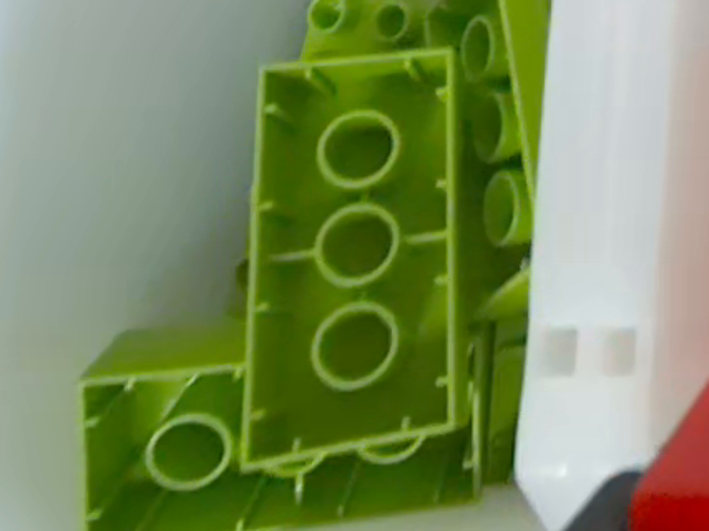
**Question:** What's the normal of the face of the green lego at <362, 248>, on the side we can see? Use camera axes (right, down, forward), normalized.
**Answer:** (-0.33, -0.12, -0.94)

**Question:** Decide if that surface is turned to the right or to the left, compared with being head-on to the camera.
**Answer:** to the left

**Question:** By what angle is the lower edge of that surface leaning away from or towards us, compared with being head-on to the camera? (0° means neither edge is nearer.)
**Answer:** 8 deg towards us

